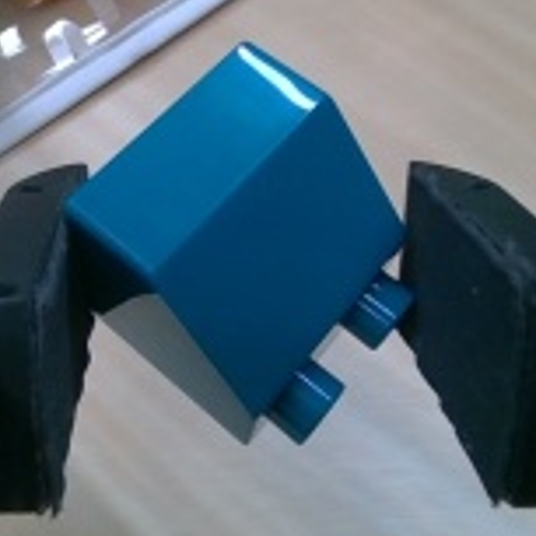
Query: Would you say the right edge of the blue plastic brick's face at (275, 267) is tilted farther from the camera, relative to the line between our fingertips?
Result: Yes
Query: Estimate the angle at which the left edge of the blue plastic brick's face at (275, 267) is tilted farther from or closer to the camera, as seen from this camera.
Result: 36° closer
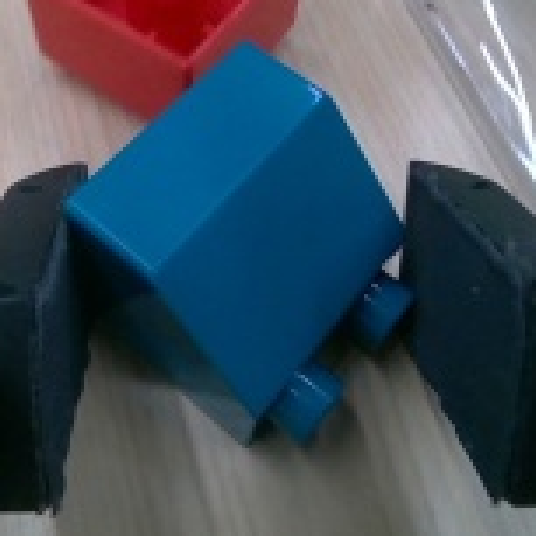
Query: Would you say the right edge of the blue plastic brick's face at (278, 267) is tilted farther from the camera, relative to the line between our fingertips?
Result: Yes
